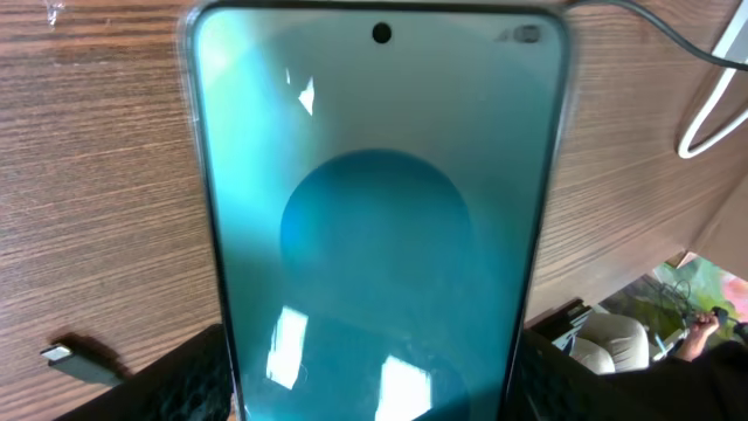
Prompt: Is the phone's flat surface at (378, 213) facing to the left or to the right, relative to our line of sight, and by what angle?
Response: 2 degrees to the right

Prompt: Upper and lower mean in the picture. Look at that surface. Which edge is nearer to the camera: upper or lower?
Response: the upper edge

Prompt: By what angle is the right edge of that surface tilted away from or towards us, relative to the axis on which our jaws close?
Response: 2 degrees away from us

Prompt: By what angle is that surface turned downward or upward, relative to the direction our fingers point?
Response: 6 degrees upward

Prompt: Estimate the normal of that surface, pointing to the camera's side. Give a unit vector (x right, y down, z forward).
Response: [0.03, 0.33, -0.94]

